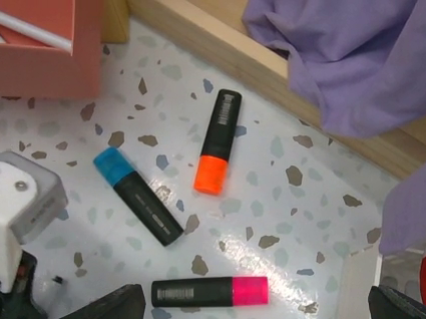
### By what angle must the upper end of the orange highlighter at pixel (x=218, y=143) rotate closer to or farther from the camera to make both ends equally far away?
Turn it 24° closer to the camera

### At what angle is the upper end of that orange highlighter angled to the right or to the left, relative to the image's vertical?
12° right

